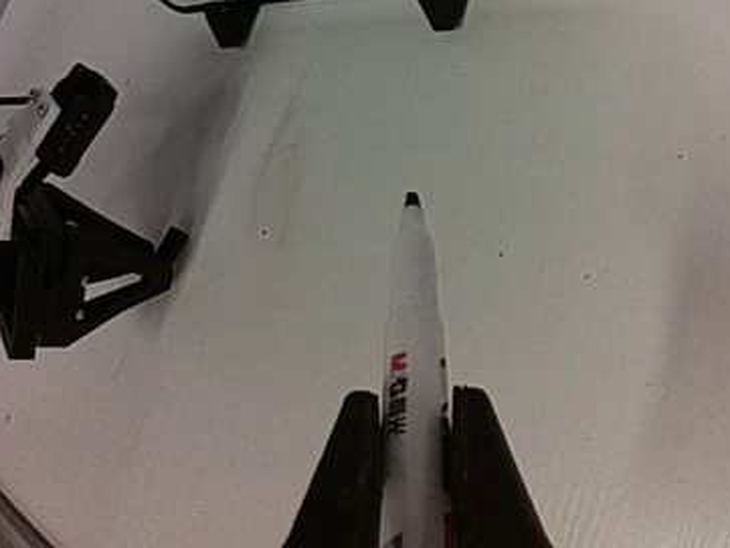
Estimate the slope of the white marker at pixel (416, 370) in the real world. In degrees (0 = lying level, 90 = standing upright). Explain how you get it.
Ends: lower (417, 547); upper (415, 193)
Axis, upper to lower (right, down, forward): (-0.06, 0.61, -0.79)
Up: (-0.56, -0.20, -0.81)
Result: 34°.
